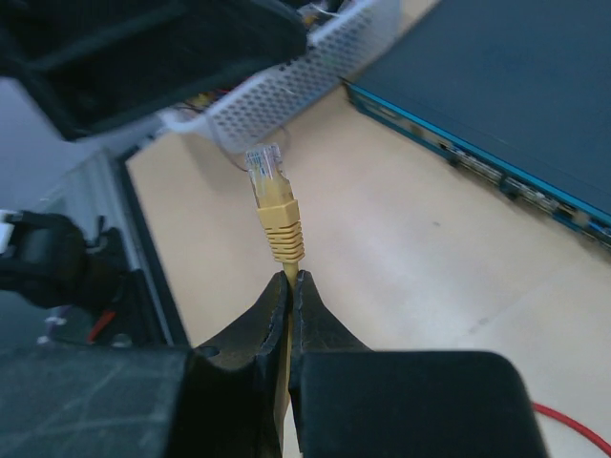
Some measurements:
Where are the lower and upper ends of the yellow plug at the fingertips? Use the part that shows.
(296,288) and (261,145)
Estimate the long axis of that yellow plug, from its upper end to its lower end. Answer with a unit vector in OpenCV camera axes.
[0.22, 0.96, 0.19]
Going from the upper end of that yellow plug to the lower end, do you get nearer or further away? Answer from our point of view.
Further away
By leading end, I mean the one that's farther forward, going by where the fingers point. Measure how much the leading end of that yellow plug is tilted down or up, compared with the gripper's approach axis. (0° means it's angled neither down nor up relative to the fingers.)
52° up
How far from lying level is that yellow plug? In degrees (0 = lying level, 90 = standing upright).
41°
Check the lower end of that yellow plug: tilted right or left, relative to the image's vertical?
Right
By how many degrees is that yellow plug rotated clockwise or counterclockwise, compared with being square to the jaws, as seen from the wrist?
15° counterclockwise
